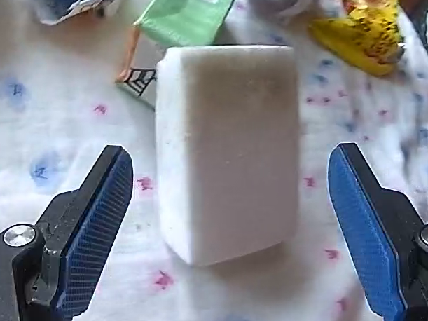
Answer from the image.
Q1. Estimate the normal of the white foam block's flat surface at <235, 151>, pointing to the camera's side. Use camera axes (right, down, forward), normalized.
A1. [0.54, 0.21, -0.82]

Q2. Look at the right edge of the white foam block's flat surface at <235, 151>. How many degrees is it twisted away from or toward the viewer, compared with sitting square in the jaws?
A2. Away from the viewer by 33°.

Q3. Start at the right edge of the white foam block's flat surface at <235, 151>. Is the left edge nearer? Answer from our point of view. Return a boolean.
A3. True

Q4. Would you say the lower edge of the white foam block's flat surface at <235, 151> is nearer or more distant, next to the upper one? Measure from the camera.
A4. More distant.

